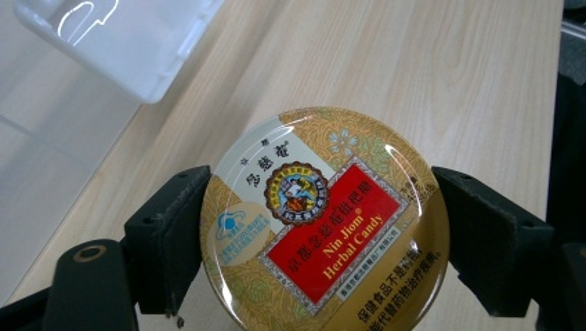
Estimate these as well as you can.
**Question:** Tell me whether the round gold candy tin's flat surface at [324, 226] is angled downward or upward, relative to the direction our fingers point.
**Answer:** upward

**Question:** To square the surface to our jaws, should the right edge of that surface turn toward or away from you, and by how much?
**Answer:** turn it 1° toward me

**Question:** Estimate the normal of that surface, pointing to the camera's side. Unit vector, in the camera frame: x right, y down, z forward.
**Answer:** [0.02, -0.22, -0.97]

